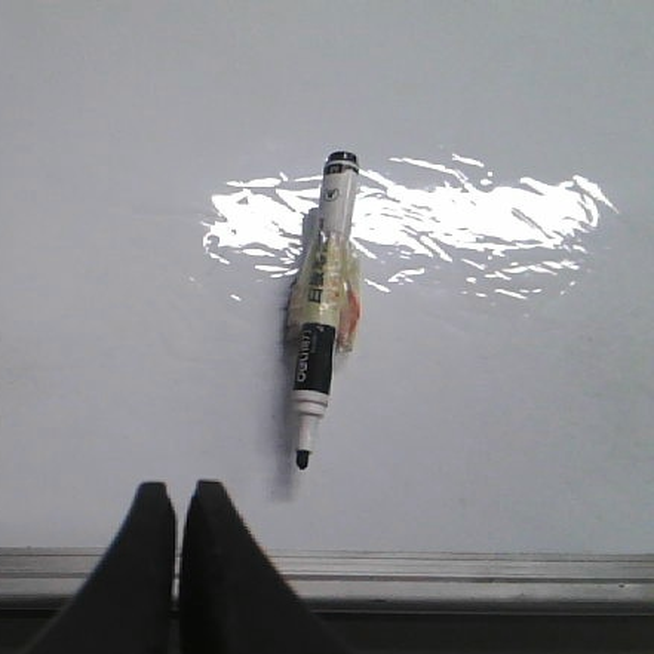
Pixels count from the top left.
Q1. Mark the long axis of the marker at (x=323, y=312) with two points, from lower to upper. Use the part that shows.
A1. (x=303, y=469) and (x=343, y=151)

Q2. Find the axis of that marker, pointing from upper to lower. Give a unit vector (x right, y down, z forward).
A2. [-0.11, 0.94, -0.32]

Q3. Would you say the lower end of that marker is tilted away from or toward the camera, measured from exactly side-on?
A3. Toward

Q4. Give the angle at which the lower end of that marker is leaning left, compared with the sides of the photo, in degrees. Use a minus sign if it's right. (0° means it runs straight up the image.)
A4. 7

